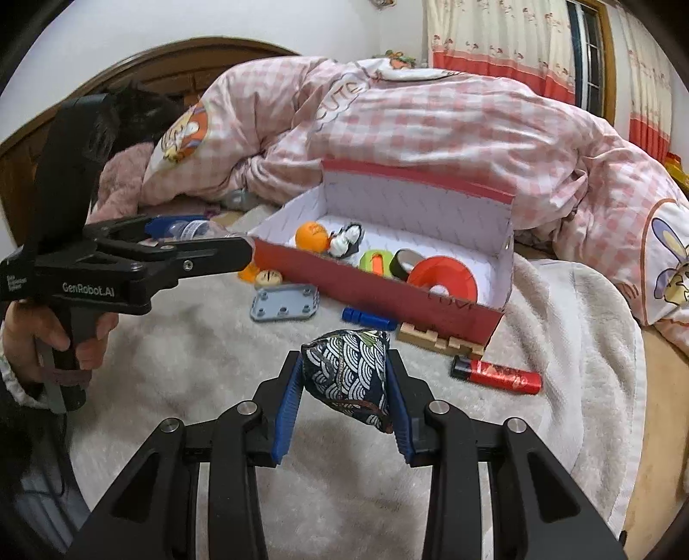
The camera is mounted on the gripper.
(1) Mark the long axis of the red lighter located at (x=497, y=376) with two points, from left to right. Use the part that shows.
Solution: (x=451, y=365) and (x=542, y=386)
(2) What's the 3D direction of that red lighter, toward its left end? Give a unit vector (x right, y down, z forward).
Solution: (-0.91, -0.22, 0.36)
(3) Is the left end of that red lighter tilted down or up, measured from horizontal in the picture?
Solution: Up.
